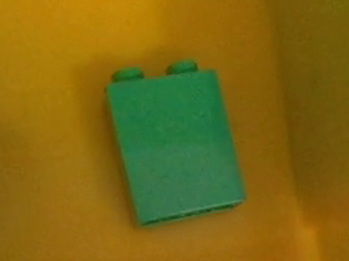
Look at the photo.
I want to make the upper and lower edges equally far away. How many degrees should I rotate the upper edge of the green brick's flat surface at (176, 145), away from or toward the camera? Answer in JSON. {"turn": "toward", "degrees": 15}
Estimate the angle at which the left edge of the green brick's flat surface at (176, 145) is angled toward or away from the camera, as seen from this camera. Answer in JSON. {"direction": "toward", "degrees": 6}
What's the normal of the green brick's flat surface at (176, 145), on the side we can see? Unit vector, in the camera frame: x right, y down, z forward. (0.11, -0.29, -0.95)
